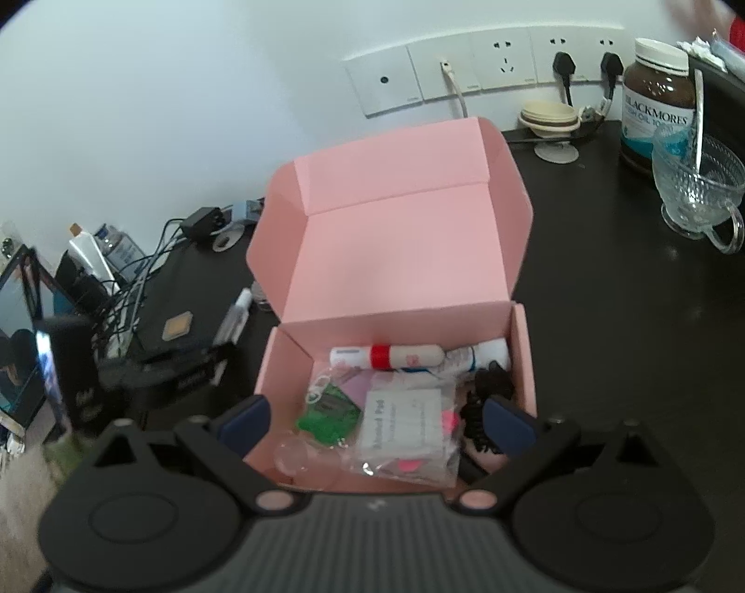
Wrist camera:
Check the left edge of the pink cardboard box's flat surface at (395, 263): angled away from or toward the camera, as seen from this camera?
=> Away
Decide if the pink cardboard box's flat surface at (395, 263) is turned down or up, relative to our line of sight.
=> Up
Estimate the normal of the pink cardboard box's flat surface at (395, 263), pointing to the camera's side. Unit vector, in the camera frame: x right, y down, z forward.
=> x=-0.33, y=-0.51, z=-0.80
